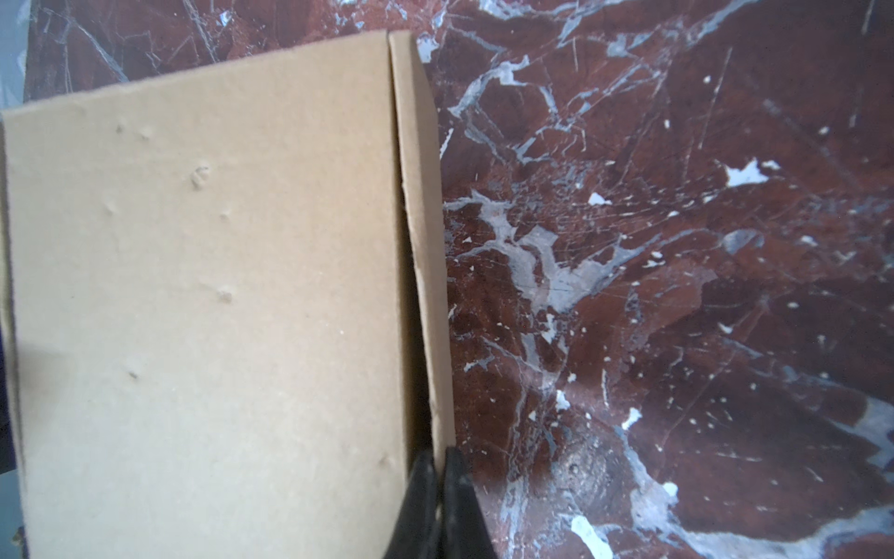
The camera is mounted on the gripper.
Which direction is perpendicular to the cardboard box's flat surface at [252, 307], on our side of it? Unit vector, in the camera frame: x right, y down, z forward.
[-0.16, 0.01, -0.99]
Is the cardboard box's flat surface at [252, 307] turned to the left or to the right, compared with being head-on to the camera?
Left.
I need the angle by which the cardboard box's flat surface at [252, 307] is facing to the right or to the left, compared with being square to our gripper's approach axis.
12° left.
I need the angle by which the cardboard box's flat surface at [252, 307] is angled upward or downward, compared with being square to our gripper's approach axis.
25° up.
